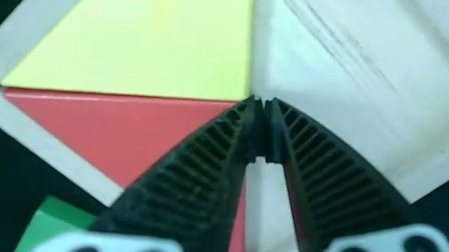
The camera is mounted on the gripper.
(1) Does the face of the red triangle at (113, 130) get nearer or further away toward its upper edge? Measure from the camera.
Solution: nearer
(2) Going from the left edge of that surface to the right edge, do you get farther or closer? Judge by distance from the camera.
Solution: closer
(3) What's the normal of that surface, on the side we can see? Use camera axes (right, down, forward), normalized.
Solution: x=-0.11, y=0.56, z=-0.82
